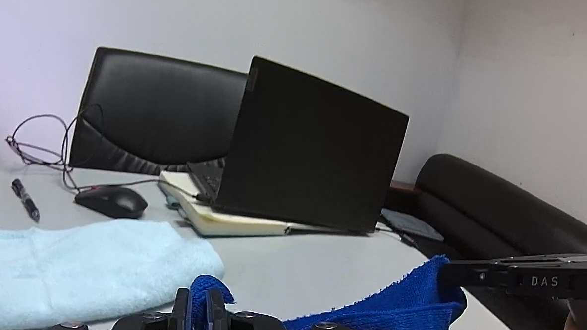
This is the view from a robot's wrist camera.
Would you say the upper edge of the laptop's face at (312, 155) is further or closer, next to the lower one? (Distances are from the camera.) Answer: closer
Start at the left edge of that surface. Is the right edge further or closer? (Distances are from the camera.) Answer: further
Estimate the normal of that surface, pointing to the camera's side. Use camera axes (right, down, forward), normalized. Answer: [0.46, 0.25, -0.85]
